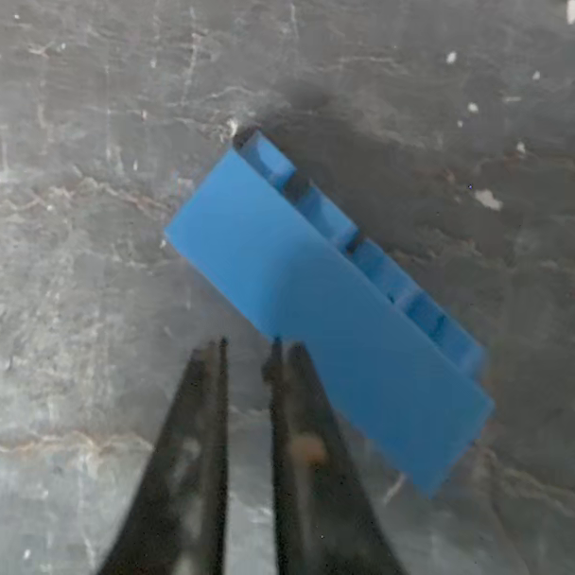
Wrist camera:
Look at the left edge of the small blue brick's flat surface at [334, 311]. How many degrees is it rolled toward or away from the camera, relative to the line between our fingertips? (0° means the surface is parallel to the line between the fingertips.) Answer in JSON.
{"direction": "away", "degrees": 7}

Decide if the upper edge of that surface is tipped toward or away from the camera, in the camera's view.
toward

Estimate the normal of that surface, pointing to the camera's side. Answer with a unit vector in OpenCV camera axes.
x=-0.09, y=0.30, z=-0.95

